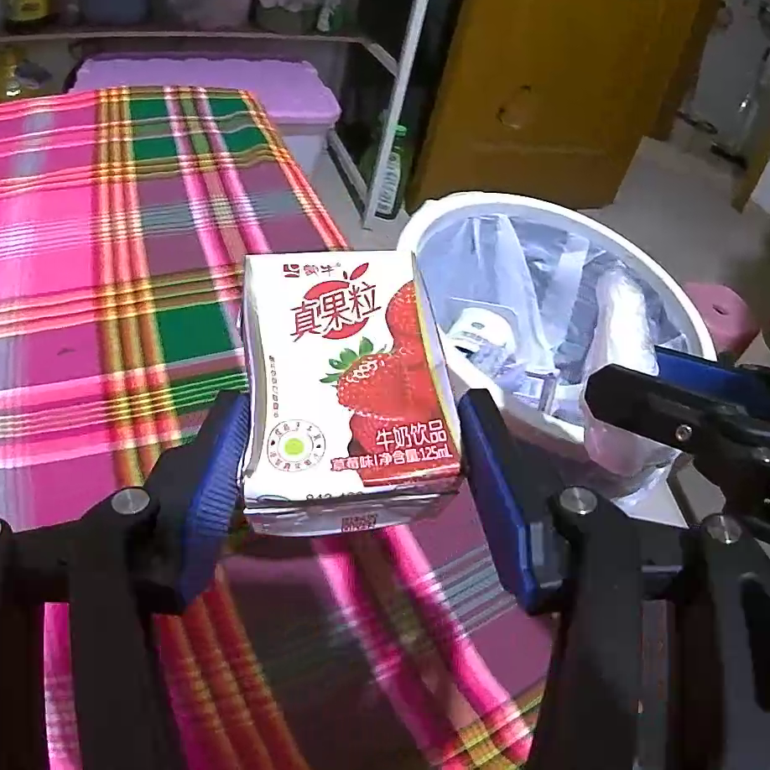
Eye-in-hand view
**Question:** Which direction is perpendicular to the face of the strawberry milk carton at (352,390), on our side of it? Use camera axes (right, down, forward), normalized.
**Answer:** (0.10, -0.50, -0.86)

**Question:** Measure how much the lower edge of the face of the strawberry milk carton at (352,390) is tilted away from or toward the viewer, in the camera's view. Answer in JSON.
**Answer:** {"direction": "toward", "degrees": 29}

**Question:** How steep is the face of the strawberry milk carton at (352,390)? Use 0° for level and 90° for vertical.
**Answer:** 10°

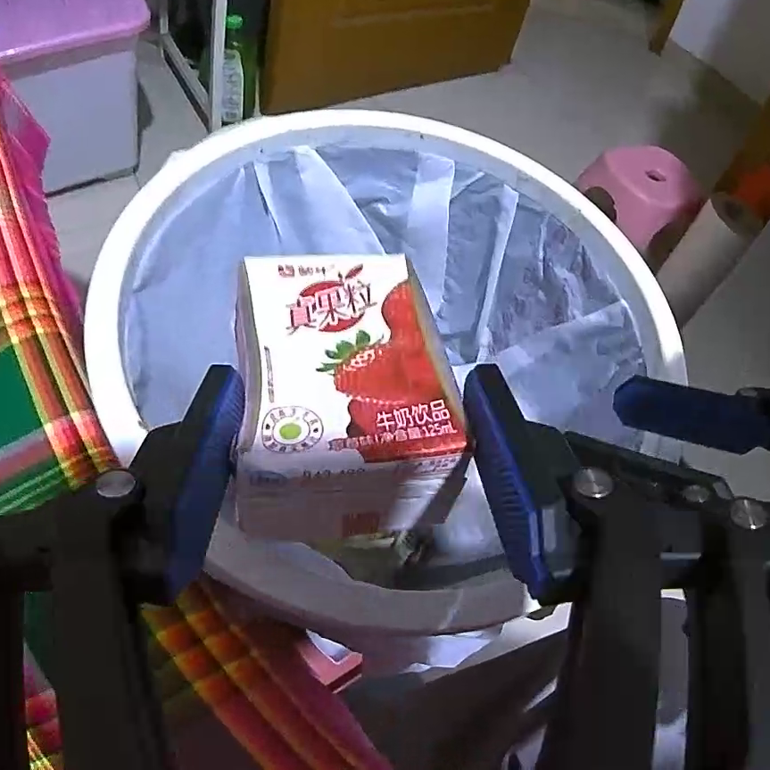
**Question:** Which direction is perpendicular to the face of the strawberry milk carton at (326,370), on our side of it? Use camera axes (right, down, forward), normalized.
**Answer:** (0.11, -0.59, -0.80)

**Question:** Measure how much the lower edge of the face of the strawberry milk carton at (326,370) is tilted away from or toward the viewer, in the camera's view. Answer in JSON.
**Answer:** {"direction": "toward", "degrees": 38}

